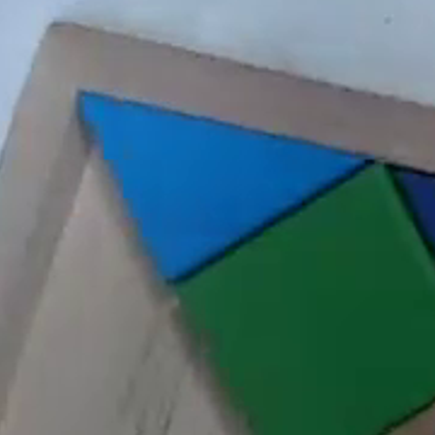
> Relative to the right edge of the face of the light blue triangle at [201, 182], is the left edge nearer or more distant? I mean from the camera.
More distant
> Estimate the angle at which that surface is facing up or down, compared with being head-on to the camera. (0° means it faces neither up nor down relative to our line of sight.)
Up by 8 degrees
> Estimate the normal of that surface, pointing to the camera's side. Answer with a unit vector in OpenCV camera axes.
x=-0.50, y=-0.10, z=-0.86
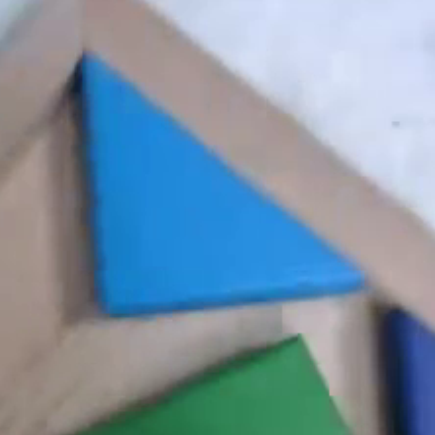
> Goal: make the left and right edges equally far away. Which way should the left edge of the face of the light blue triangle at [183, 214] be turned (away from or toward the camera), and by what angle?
Turn it away from the camera by 1 degree
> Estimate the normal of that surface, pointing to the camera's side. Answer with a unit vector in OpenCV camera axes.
x=0.06, y=-0.25, z=-0.97
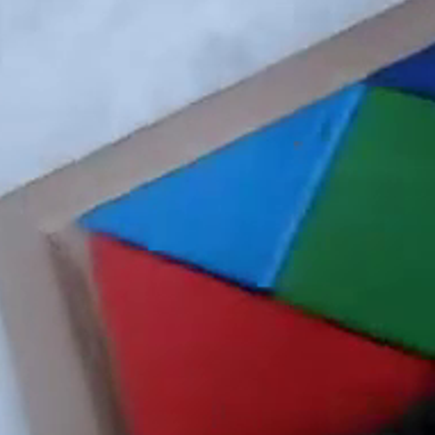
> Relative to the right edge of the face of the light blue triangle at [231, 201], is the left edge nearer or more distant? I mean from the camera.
More distant
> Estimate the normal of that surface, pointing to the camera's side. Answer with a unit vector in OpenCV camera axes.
x=-0.45, y=-0.34, z=-0.83
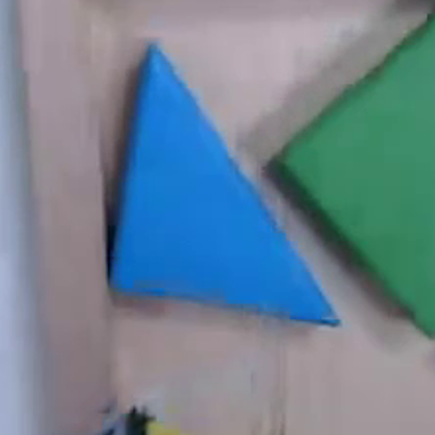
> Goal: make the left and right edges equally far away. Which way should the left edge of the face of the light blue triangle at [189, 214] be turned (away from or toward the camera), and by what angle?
Turn it toward the camera by 2 degrees
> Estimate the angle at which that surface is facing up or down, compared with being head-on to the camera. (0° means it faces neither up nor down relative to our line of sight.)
Down by 7 degrees
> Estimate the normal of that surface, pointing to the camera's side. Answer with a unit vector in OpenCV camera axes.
x=-0.01, y=0.13, z=-0.99
